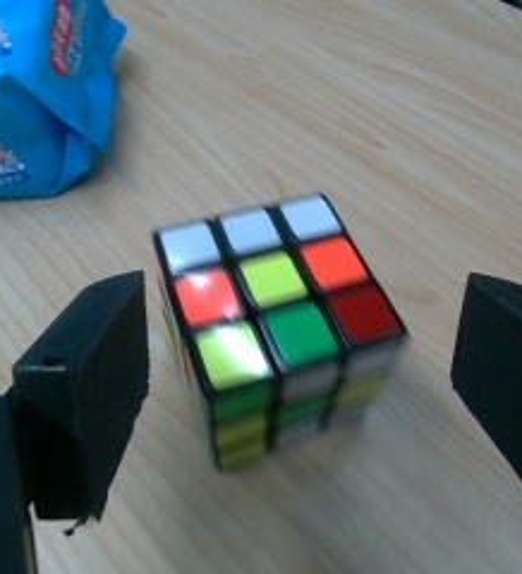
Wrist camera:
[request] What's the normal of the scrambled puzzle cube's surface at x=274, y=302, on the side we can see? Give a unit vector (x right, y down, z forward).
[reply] [0.05, -0.58, -0.81]
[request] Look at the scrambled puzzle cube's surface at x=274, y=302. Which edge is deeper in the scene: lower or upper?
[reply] the upper edge
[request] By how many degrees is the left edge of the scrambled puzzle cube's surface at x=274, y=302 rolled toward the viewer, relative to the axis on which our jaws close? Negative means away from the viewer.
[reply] 2
